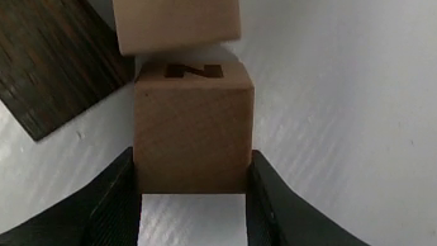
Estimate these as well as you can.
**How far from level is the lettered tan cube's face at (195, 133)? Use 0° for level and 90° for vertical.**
5 degrees

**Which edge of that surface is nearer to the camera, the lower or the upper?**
upper

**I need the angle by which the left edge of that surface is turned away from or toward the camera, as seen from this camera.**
toward by 2 degrees

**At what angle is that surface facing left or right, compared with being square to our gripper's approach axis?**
right by 6 degrees

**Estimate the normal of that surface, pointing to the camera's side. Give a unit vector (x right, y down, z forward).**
x=0.08, y=0.30, z=-0.95

